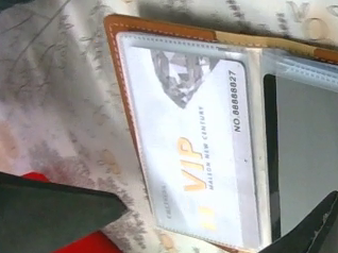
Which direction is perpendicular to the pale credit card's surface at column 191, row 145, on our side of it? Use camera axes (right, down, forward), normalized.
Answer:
[-0.68, 0.37, -0.63]
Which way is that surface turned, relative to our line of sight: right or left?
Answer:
Left.
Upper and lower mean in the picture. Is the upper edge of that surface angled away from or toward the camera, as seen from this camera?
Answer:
Toward.
